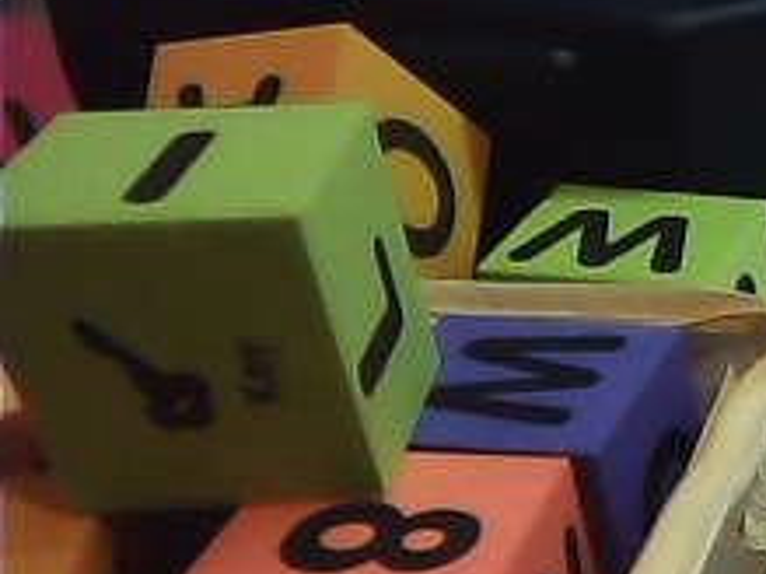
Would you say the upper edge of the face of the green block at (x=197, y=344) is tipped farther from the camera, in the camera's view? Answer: No
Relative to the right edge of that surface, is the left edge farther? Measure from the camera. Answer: Yes
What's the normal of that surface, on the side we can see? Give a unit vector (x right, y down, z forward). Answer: [-0.24, 0.43, -0.87]
